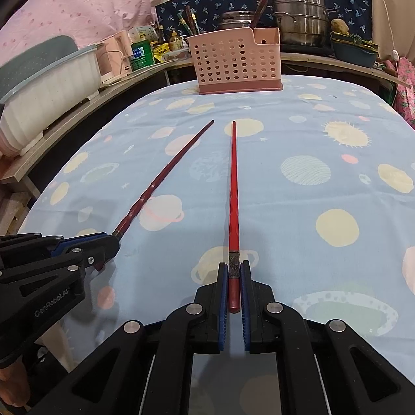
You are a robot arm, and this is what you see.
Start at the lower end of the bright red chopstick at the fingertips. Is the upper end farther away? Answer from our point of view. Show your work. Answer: Ends: upper (x=233, y=121); lower (x=234, y=313)
Axis, lower to upper (right, down, forward): [0.08, -0.73, 0.68]
Result: yes
